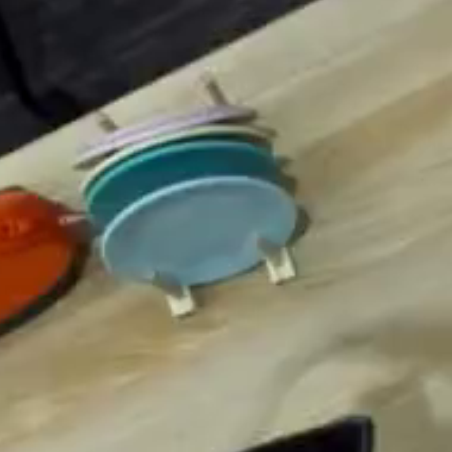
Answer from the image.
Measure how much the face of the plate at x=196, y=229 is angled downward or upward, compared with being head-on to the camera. 57° downward
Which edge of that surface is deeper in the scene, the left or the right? The right edge
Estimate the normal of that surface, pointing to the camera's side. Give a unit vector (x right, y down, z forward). [0.23, 0.82, -0.52]
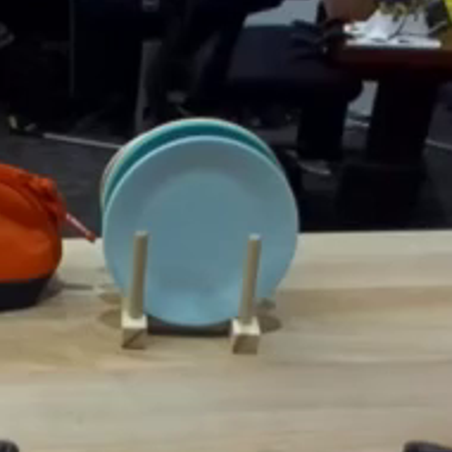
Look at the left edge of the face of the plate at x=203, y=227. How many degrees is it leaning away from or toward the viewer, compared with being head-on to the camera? 6° toward the viewer
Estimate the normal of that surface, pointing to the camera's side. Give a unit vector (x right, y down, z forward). [0.12, 0.25, -0.96]
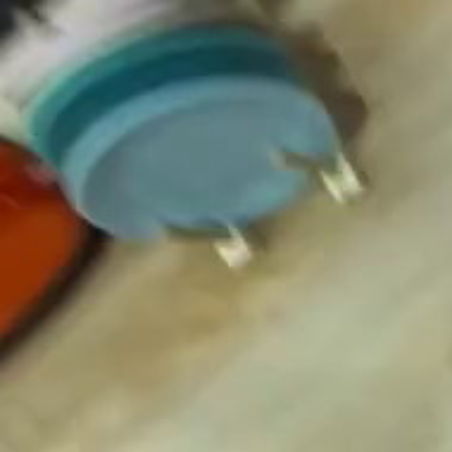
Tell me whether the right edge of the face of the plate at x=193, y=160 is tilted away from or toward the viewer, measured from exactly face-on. Away from the viewer
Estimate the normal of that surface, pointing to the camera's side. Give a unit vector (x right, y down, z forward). [0.34, 0.82, -0.47]
